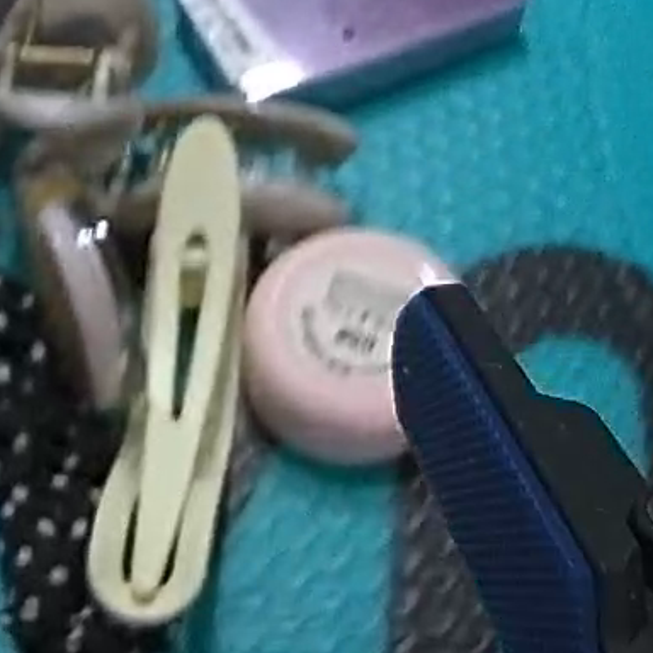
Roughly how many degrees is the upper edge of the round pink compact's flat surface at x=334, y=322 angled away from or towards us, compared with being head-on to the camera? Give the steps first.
Normal (right, down, forward): x=0.08, y=-0.48, z=-0.88
Result: 29 degrees away
